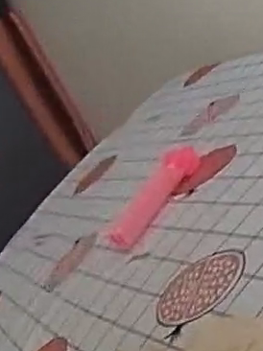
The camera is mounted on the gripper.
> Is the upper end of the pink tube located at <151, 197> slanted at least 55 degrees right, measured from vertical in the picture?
no
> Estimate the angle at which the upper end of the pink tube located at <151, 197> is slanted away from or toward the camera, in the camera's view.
27 degrees away
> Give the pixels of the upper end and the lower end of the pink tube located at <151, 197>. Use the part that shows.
<191, 147> and <113, 249>
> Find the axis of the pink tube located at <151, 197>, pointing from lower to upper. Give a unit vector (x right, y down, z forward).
(0.59, -0.68, 0.45)
